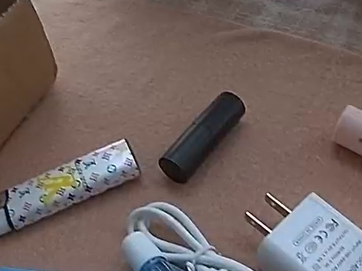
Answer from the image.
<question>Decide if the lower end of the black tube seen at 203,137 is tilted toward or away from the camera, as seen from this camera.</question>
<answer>Toward.</answer>
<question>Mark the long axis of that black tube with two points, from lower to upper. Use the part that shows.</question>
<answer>167,177 and 239,97</answer>
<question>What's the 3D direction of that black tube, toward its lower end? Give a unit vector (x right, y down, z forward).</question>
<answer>[-0.60, 0.65, -0.48]</answer>
